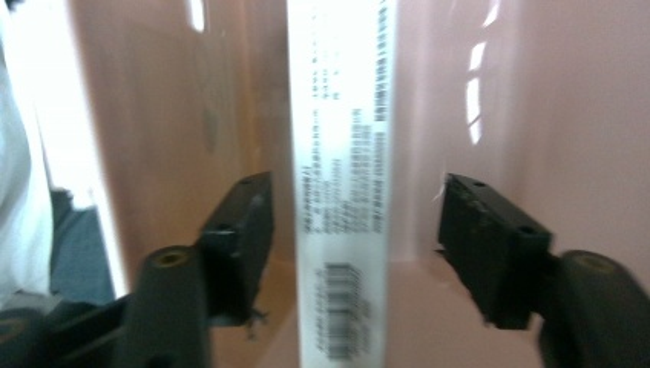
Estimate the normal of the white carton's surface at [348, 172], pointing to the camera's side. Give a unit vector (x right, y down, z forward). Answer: (-0.02, 0.29, -0.96)
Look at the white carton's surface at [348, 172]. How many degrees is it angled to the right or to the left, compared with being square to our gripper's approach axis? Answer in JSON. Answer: {"direction": "left", "degrees": 2}
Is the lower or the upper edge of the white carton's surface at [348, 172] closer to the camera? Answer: Upper
